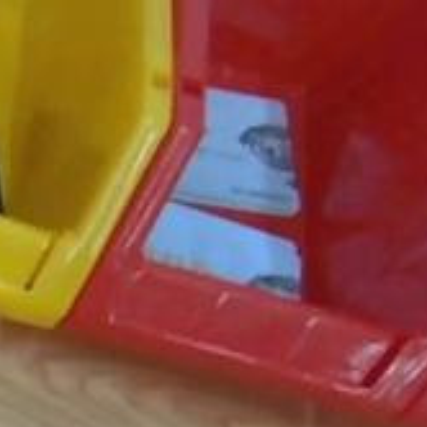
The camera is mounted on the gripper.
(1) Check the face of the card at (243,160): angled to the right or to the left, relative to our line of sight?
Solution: Right.
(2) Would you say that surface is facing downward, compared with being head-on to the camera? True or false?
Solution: False.
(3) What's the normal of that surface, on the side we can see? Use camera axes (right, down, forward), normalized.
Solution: (0.59, -0.55, -0.59)
